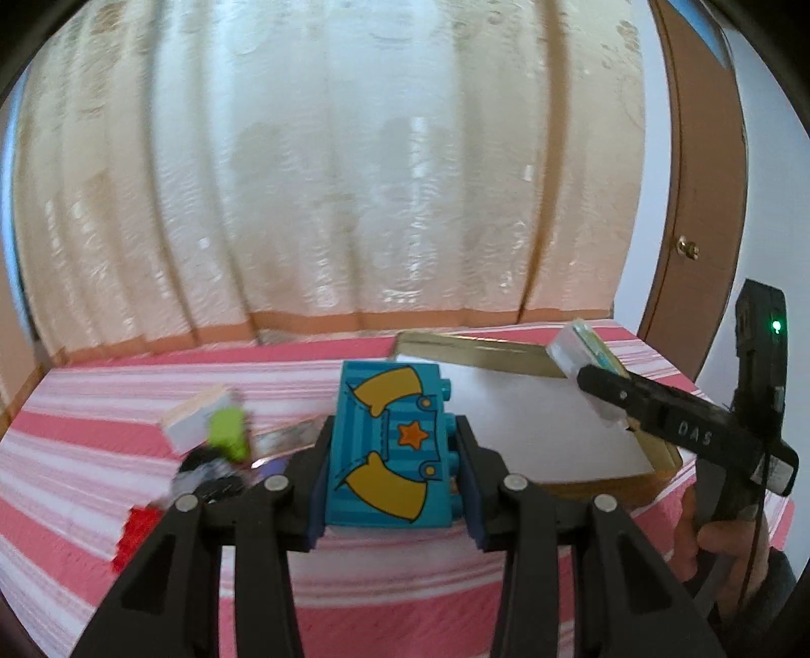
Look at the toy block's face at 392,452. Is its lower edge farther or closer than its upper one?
closer
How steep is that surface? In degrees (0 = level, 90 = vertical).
16 degrees
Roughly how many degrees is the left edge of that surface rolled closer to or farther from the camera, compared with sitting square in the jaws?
2 degrees closer
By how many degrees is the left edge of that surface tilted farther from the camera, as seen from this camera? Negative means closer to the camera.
-2
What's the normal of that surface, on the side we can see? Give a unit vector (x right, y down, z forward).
[0.06, -0.71, -0.71]
